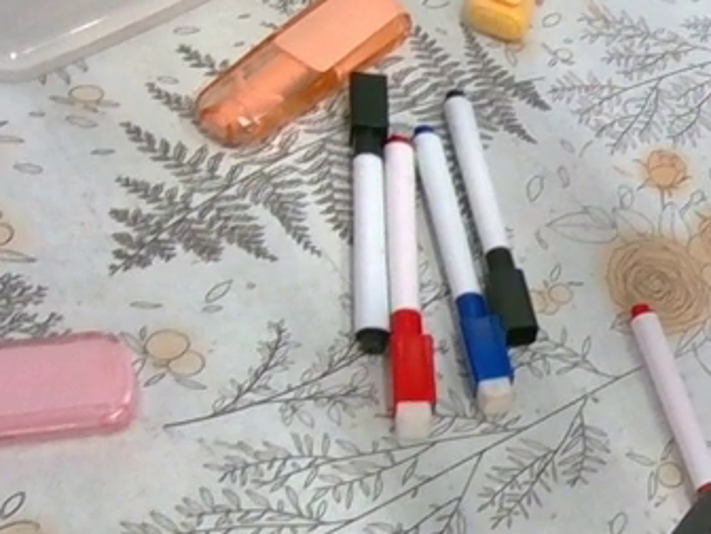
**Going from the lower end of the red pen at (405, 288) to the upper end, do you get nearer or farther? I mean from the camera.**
Farther

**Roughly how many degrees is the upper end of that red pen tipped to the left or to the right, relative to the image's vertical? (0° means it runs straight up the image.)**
To the left by 4 degrees

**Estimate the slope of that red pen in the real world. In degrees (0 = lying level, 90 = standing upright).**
3 degrees

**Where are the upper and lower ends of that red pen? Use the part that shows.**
(396, 134) and (415, 438)

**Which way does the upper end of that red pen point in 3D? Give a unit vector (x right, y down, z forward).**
[-0.01, -0.81, 0.59]

